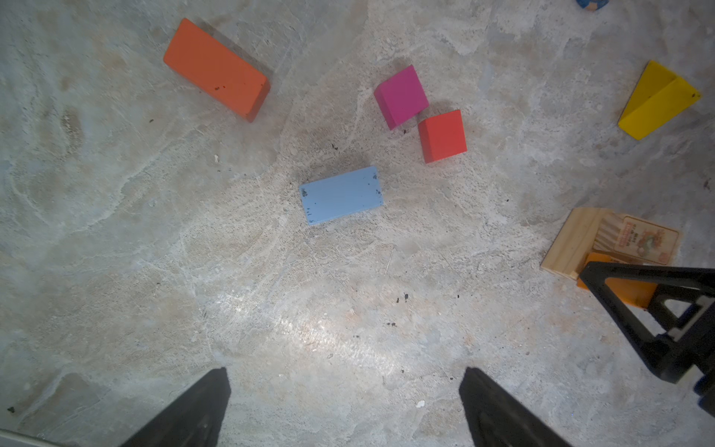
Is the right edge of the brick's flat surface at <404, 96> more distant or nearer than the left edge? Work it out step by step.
Normal (right, down, forward): [0.18, 0.12, -0.98]
Result: More distant.

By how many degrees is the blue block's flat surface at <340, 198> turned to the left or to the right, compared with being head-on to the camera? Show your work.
Normal (right, down, forward): [0.17, 0.08, -0.98]
Result: 6 degrees to the right.

